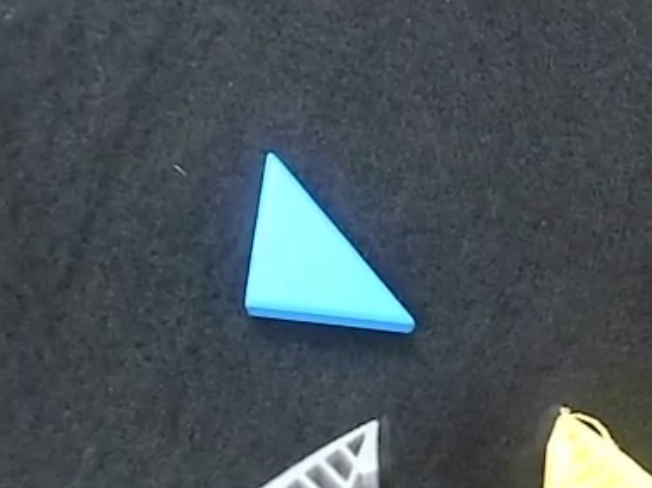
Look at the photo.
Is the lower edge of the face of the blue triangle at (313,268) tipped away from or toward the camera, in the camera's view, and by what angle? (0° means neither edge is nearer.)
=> Toward the camera by 17 deg.
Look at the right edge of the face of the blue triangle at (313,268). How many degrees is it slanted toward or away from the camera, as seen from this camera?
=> Toward the camera by 2 deg.
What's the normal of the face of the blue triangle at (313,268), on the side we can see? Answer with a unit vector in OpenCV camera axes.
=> x=-0.02, y=-0.32, z=-0.95
